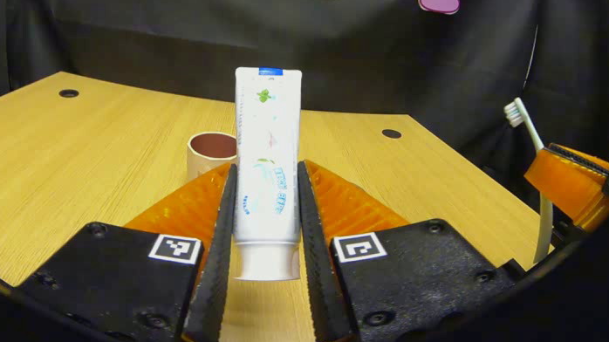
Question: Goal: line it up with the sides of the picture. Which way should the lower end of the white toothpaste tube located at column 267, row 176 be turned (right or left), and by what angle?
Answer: turn it 1 degree right

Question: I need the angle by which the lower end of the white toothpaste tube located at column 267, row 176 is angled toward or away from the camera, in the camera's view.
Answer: 3 degrees toward

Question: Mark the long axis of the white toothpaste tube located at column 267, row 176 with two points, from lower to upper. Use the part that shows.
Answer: column 265, row 281 and column 269, row 67

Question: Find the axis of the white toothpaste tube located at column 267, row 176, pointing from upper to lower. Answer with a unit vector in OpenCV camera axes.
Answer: x=0.02, y=1.00, z=-0.06

